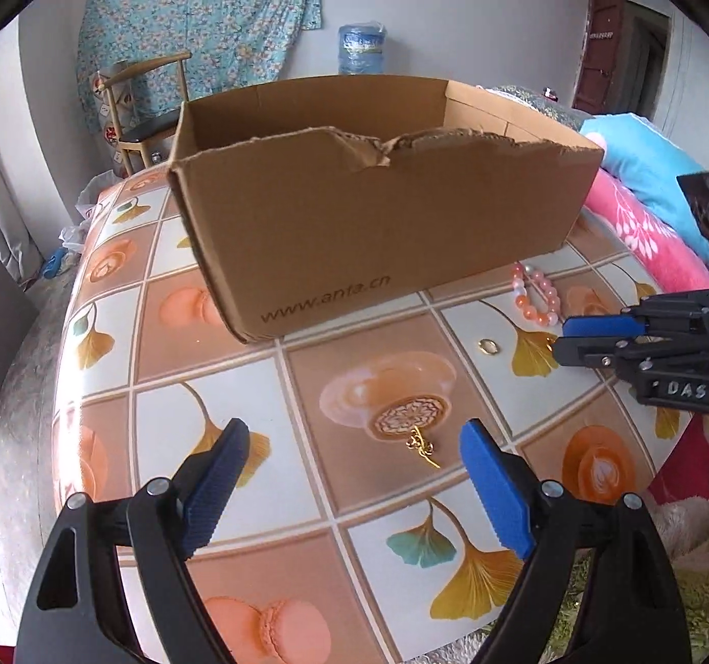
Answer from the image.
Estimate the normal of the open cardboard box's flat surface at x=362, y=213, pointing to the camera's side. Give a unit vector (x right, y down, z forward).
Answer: (0.41, 0.75, -0.52)
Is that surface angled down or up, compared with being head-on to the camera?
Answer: down
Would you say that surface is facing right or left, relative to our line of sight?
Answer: right
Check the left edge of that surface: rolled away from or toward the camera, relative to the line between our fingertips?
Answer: toward the camera
